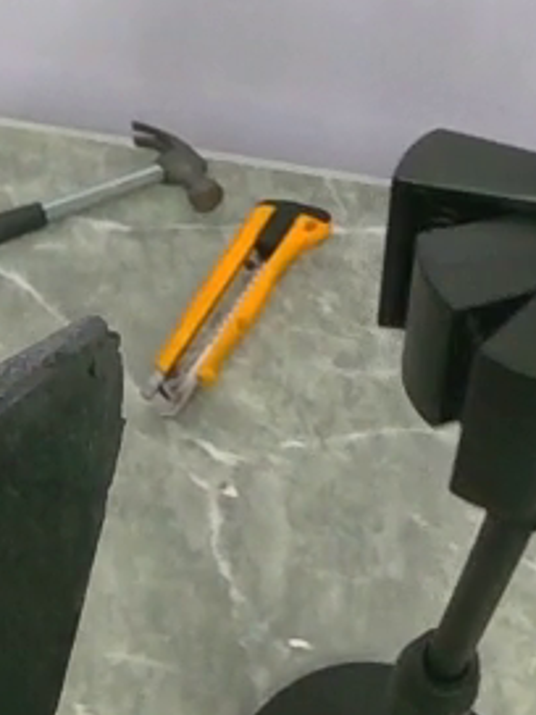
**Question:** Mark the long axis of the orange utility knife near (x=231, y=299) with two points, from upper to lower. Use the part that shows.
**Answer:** (x=302, y=194) and (x=157, y=408)

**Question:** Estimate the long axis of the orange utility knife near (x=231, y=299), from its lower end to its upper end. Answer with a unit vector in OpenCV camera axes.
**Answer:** x=0.45, y=-0.73, z=0.51

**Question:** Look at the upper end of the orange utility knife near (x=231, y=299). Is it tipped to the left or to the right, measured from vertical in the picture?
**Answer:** to the right

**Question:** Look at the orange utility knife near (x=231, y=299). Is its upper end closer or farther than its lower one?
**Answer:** farther

